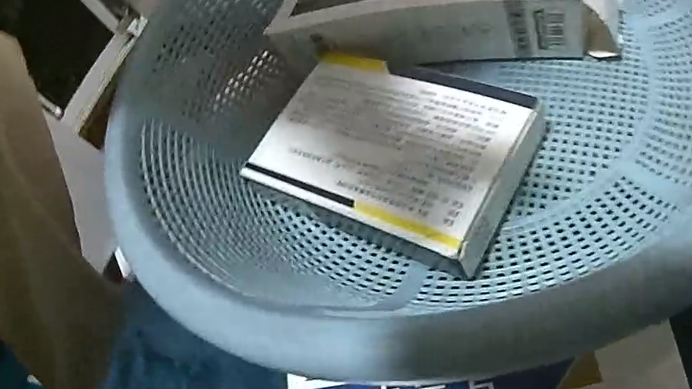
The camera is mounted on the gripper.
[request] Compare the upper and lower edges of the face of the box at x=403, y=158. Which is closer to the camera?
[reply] lower
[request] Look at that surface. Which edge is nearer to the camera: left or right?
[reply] right
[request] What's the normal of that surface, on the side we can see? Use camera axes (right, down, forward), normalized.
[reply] [-0.42, -0.47, -0.77]
